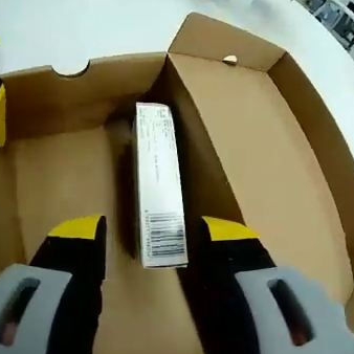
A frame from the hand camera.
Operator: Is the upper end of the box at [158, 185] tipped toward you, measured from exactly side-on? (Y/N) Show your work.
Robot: Ends: upper [150, 101]; lower [164, 268]
Axis, lower to upper (right, down, forward): [-0.12, -0.95, 0.30]
Result: N
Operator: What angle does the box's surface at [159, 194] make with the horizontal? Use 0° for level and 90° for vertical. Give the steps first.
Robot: Normal (right, down, forward): [0.29, -0.32, -0.90]
Up: [0.28, -0.32, -0.91]
Result: 1°
